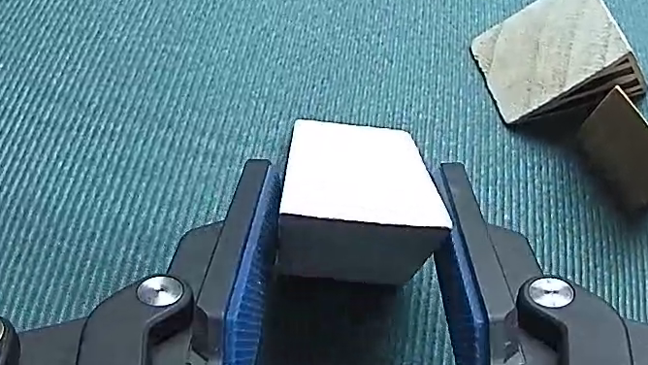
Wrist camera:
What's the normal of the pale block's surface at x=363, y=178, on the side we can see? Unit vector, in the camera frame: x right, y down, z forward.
x=0.06, y=-0.87, z=-0.49

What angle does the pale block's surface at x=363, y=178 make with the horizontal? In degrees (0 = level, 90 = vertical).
36 degrees.

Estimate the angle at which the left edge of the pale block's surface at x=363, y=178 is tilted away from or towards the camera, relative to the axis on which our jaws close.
4 degrees towards.

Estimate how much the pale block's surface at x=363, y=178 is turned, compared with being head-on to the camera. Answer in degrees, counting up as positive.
61

